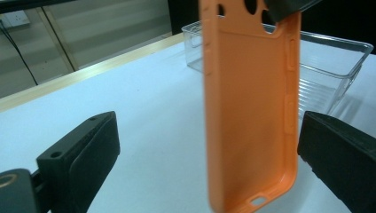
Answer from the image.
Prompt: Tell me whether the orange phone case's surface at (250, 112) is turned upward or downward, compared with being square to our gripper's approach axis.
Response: up

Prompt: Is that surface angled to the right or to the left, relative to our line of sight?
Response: right

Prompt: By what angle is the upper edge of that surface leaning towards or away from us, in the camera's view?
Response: 5 degrees towards

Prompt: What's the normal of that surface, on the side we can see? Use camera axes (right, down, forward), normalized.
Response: [0.46, 0.04, -0.89]

